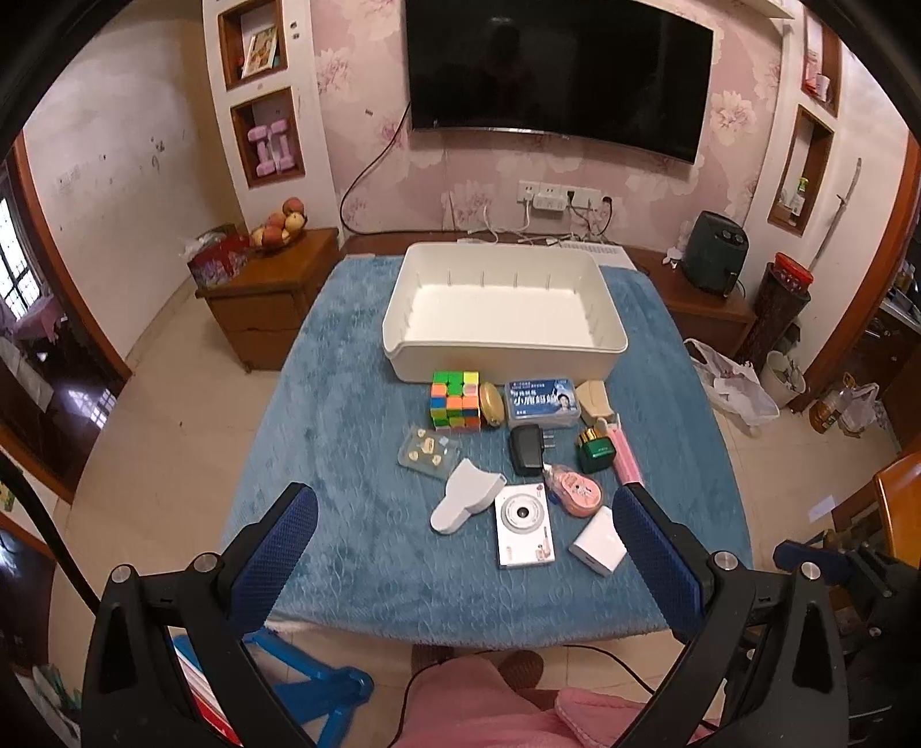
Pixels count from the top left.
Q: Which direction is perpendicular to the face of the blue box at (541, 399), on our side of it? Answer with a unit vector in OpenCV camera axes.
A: (-0.03, -0.60, -0.80)
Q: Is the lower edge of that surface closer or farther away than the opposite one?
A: Closer.
